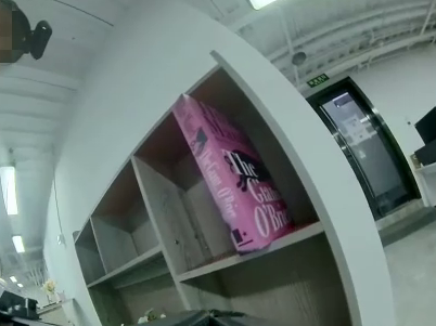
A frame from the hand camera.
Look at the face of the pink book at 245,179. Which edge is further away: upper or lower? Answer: The upper edge
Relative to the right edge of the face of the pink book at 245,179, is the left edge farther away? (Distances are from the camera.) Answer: No
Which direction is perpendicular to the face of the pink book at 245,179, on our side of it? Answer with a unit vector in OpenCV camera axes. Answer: [0.67, -0.59, -0.45]
